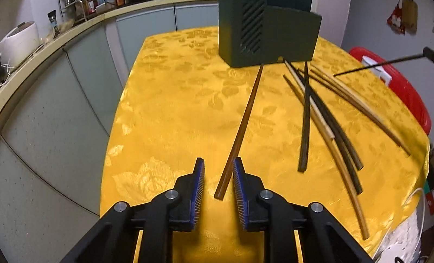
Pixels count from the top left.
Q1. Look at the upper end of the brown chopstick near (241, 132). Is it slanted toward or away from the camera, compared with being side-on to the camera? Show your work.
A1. Ends: upper (262, 64); lower (217, 199)
Axis, lower to upper (right, down, forward): x=0.33, y=-0.71, z=0.63
Result: away

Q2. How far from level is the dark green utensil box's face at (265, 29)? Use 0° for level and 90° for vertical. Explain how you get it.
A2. Normal (right, down, forward): x=0.31, y=0.72, z=-0.62
Up: x=-0.01, y=-0.66, z=-0.75
Result: 89 degrees

